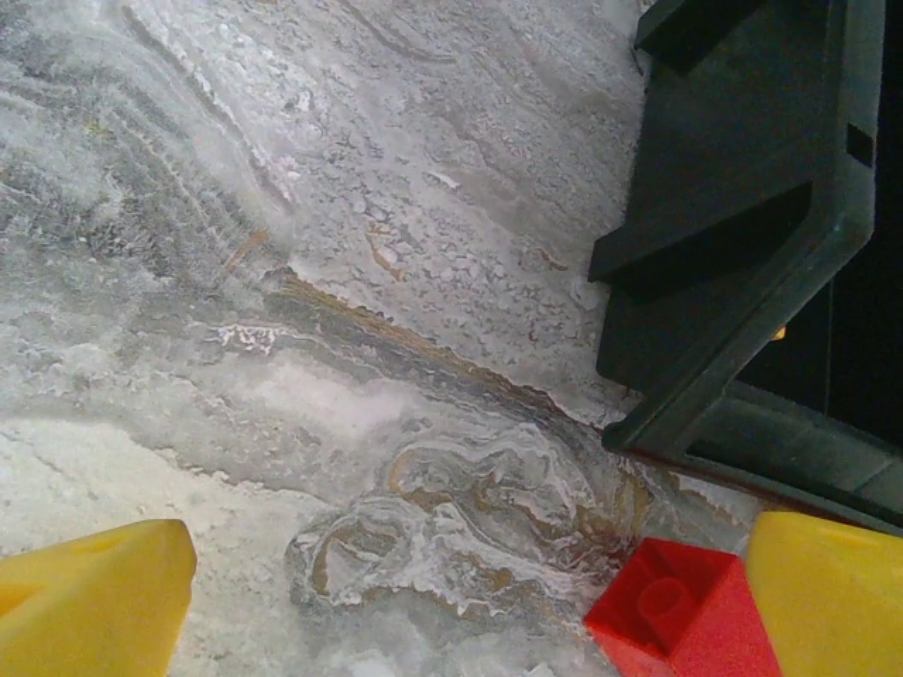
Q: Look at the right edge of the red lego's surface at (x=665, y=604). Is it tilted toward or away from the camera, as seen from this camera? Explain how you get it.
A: Normal (right, down, forward): x=-0.60, y=-0.80, z=-0.08
Result: Toward the camera
